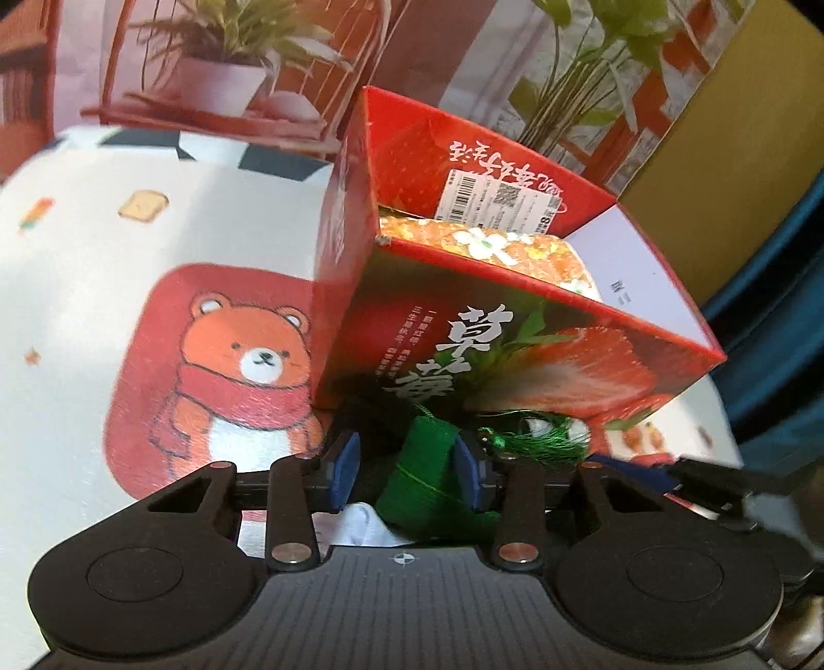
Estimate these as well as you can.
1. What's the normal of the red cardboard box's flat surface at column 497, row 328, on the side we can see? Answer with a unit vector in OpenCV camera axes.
[0.10, 0.77, -0.63]
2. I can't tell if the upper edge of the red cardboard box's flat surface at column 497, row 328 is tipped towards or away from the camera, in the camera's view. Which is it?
towards the camera
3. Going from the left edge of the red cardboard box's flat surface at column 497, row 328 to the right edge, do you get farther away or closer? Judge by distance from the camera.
farther away
